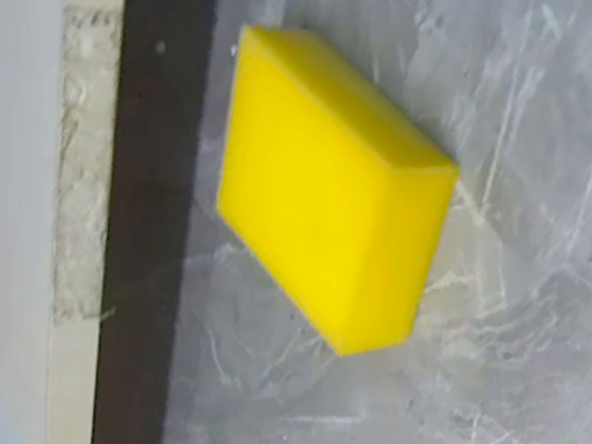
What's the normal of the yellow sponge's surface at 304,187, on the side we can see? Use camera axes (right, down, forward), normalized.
x=-0.86, y=0.13, z=-0.49
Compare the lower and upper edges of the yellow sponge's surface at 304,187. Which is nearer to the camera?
Upper.
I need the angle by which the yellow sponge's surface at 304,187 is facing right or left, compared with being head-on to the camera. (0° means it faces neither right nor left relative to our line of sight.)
Left by 60 degrees.
